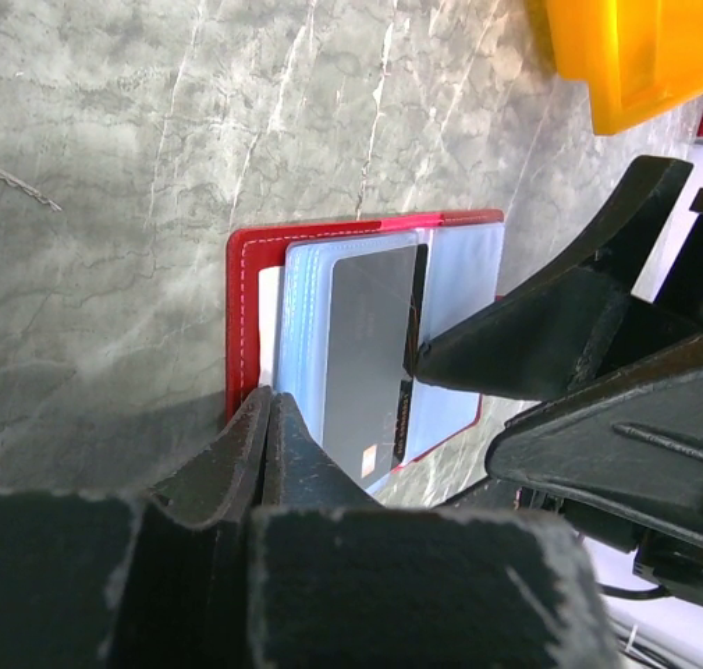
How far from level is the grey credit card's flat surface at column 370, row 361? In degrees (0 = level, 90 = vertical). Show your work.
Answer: Normal (right, down, forward): [0.80, 0.20, -0.57]
Up: [0.80, 0.24, -0.56]
Result: 3°
